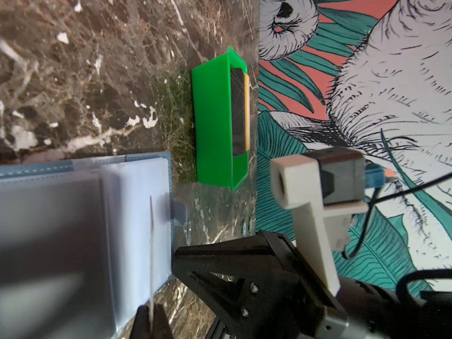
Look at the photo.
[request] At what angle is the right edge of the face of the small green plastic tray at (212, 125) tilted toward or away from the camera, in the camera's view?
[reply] 31° toward.
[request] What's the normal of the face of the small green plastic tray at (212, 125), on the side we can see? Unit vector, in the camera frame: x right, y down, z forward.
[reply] (-0.47, 0.16, -0.87)
